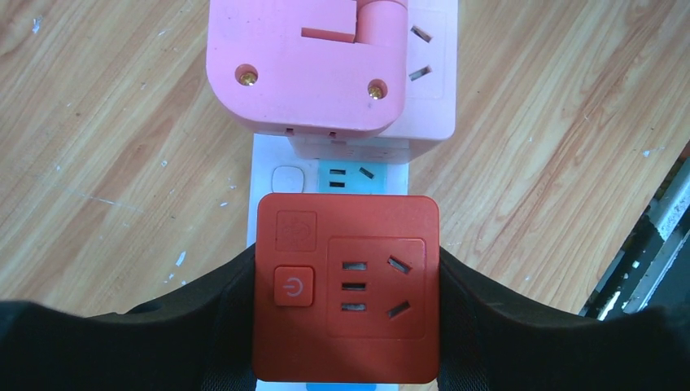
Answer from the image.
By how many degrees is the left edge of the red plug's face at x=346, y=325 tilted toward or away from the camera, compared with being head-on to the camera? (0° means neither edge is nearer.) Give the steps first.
Normal (right, down, forward): x=0.01, y=-0.04, z=-1.00
Result: Toward by 1°.
